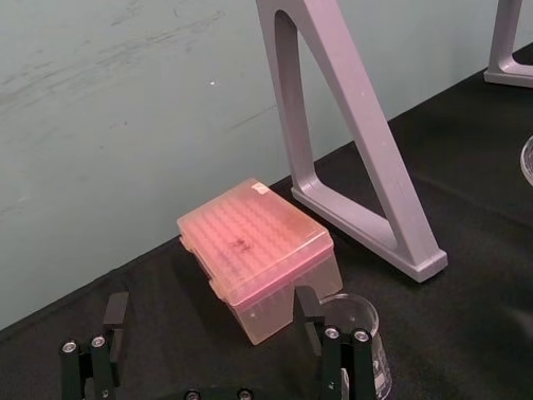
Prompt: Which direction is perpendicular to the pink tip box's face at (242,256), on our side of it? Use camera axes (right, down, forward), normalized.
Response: [-0.37, -0.78, -0.51]

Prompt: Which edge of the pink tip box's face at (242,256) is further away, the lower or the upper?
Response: the upper edge

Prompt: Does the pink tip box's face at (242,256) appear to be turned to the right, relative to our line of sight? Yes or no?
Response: no

